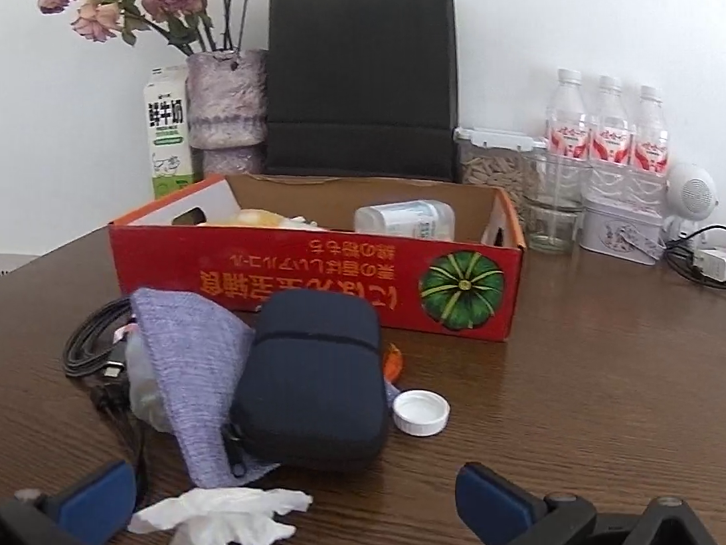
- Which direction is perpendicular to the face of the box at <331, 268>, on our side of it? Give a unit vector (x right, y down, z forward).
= [-0.19, 0.40, -0.90]
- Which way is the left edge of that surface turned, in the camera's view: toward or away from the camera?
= Away from the camera.
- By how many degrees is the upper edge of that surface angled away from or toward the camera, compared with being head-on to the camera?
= Toward the camera by 24 degrees.
